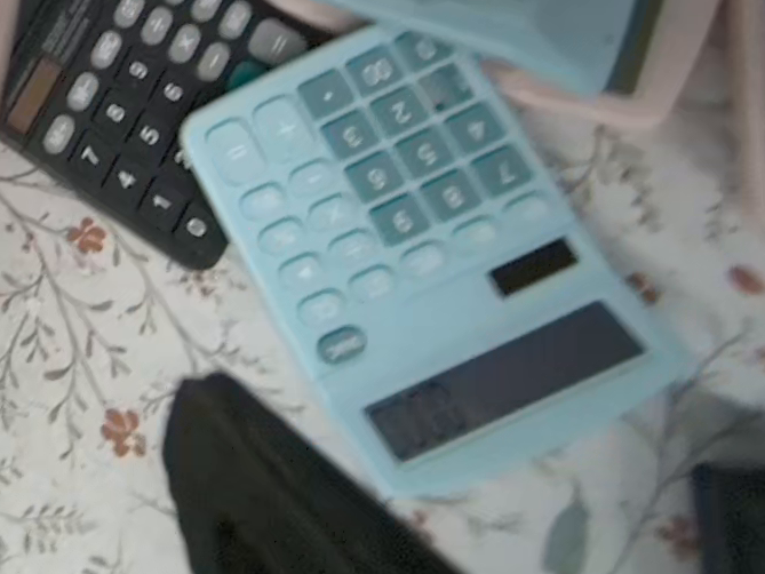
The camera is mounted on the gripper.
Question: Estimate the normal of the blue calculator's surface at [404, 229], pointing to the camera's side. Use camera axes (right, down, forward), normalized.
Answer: x=0.44, y=0.11, z=-0.89

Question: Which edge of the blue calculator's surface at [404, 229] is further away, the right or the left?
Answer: The right edge.

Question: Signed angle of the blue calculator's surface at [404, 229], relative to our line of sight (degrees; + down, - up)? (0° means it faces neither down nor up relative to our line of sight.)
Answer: 4

